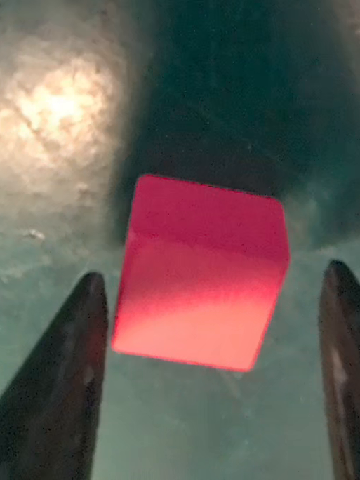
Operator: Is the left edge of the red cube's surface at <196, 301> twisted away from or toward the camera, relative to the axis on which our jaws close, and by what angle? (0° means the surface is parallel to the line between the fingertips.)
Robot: 2 degrees away
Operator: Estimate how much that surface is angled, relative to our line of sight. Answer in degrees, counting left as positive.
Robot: 3
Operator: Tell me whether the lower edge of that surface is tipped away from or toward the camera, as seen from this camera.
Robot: away
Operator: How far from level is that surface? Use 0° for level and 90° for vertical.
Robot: 6 degrees
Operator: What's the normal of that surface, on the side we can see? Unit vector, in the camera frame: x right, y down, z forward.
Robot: x=-0.07, y=0.65, z=-0.76
